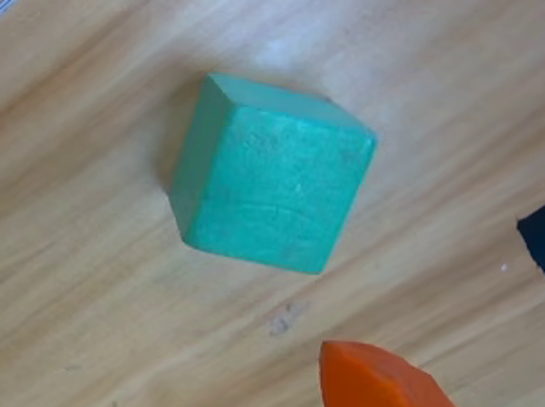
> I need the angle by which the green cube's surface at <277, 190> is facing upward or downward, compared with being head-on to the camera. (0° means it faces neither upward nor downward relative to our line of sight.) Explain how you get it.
Normal (right, down, forward): [0.23, 0.33, -0.92]
Result: down by 19 deg
